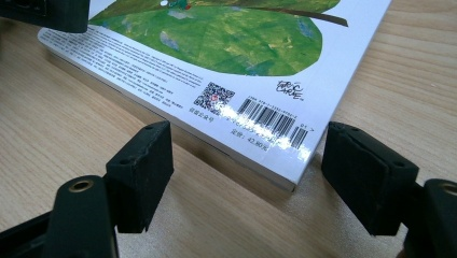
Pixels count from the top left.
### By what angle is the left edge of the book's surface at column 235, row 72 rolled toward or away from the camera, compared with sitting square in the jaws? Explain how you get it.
Normal (right, down, forward): [-0.10, -0.45, -0.89]
Line between the fingertips: [1.00, 0.01, 0.01]
Result: away by 6 deg

